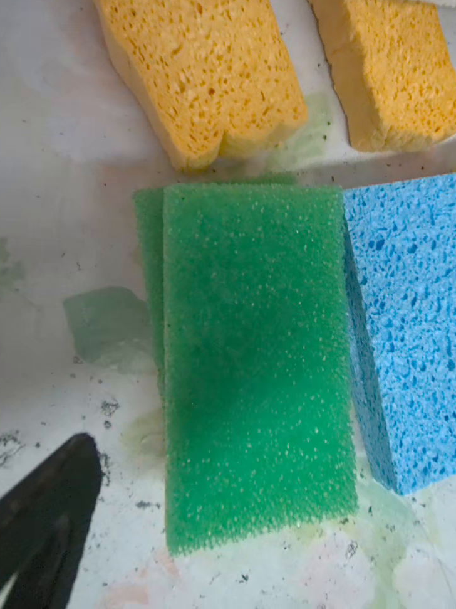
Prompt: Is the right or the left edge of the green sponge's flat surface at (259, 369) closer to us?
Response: left

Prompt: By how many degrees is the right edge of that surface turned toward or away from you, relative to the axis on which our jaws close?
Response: 16° away

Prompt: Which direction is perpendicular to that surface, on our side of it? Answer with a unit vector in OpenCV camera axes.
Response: (0.11, 0.03, -0.99)

